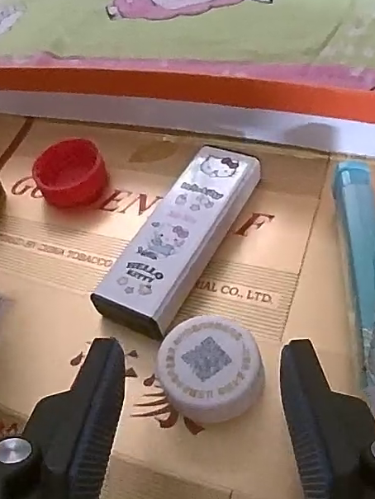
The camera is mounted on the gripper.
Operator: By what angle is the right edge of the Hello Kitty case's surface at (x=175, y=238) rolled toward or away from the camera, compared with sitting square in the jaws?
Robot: 7° toward the camera
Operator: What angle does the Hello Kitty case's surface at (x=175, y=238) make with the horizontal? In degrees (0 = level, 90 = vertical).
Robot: 2°
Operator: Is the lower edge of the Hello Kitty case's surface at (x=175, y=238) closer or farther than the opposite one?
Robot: Closer
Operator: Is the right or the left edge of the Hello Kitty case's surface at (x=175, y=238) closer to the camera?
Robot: The right edge
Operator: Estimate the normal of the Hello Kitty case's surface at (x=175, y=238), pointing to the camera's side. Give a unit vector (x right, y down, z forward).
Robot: x=-0.14, y=-0.62, z=-0.77
